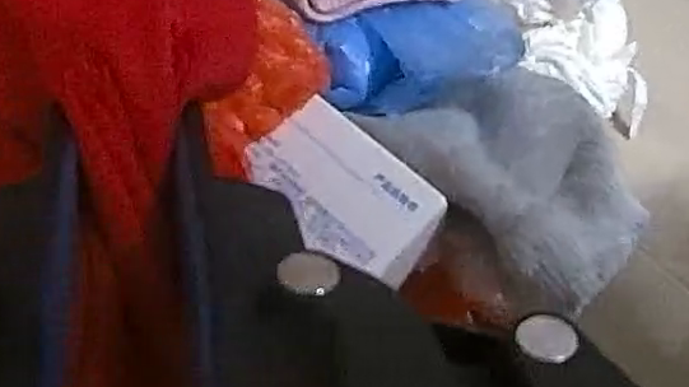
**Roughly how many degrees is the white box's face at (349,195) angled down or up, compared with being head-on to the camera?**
up by 26 deg

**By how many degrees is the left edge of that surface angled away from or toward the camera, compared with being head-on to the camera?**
toward by 5 deg

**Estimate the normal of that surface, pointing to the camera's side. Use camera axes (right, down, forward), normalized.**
x=0.07, y=-0.44, z=-0.90

